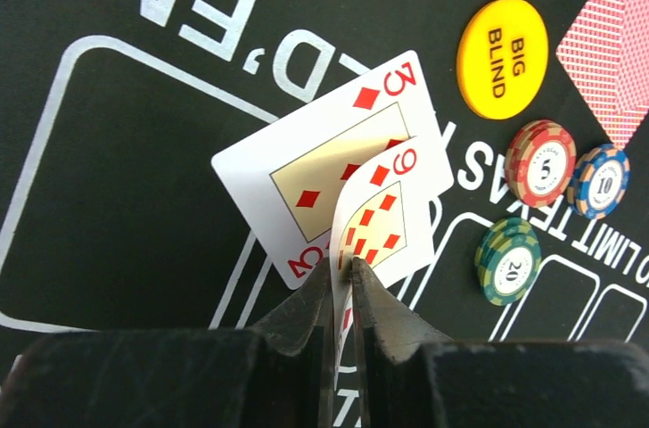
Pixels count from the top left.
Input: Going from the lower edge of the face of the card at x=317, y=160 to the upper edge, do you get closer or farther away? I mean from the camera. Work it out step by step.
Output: Normal (right, down, forward): x=0.37, y=0.29, z=-0.88
Result: Closer
